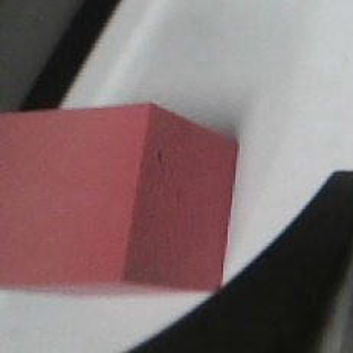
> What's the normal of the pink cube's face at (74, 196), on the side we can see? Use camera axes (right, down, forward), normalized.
(-0.53, -0.22, -0.82)
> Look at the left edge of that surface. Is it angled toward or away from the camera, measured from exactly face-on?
Away.
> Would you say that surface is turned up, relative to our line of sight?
Yes.
